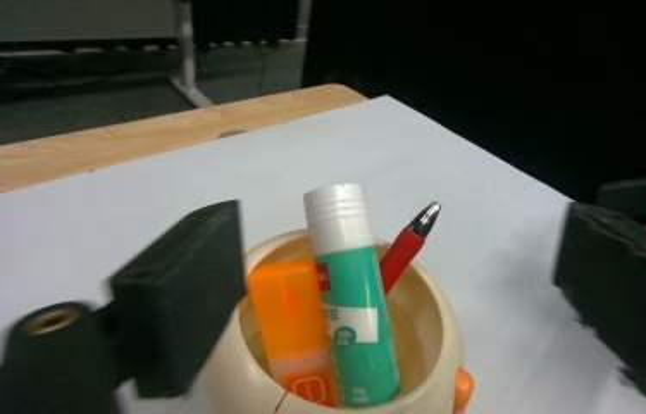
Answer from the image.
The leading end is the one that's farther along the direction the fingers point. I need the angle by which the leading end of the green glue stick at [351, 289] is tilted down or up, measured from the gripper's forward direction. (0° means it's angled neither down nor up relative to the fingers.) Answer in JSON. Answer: {"direction": "up", "degrees": 65}
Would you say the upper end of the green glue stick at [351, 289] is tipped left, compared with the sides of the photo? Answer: Yes.
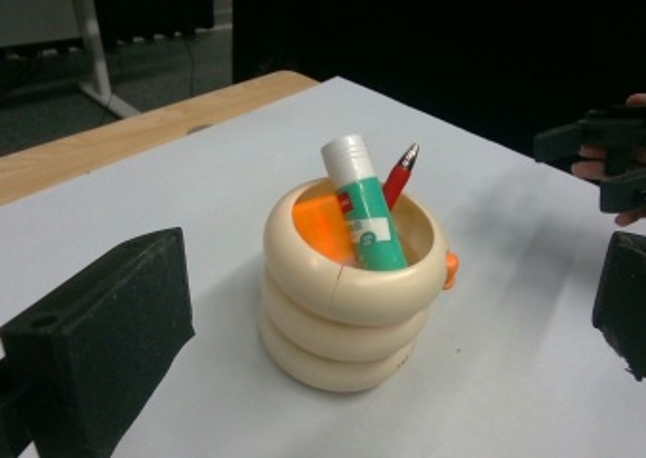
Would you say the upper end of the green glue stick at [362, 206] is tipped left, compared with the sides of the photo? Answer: Yes.
